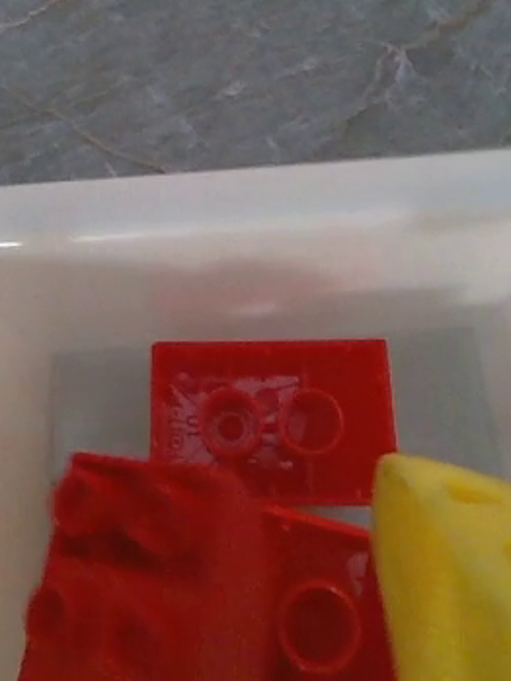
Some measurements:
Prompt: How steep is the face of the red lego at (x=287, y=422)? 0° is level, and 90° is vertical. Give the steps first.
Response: Normal (right, down, forward): [0.07, -0.13, -0.99]
Up: [0.00, -0.21, -0.98]
Result: 6°

